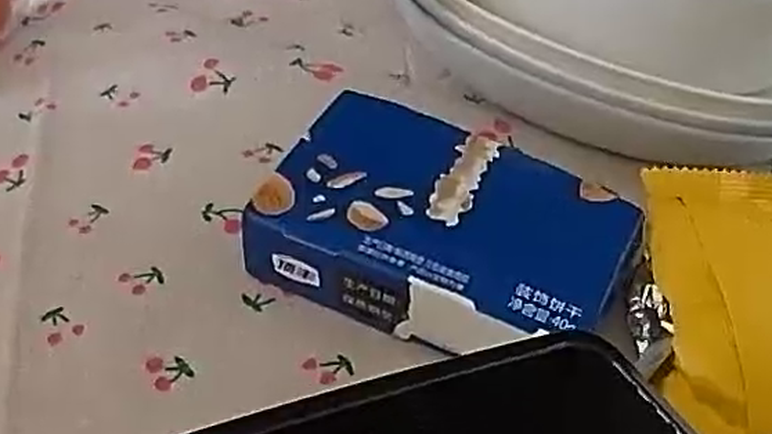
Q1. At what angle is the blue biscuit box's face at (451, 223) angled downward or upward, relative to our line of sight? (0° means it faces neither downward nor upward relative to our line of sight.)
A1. Up by 44°.

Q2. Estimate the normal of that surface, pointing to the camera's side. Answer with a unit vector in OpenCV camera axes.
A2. [0.09, -0.69, -0.72]

